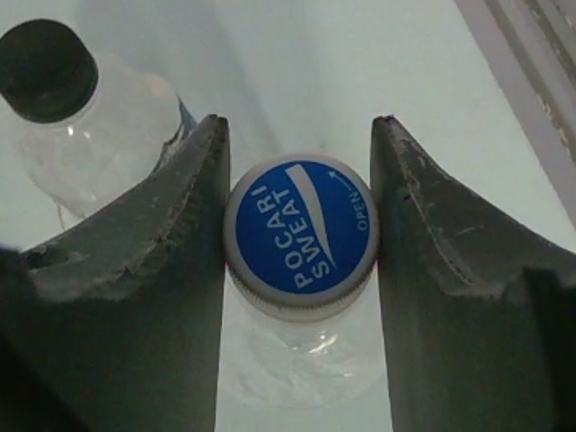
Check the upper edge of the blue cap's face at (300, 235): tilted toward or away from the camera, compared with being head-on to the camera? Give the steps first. Normal (right, down, forward): (-0.01, -0.30, -0.95)
Result: away
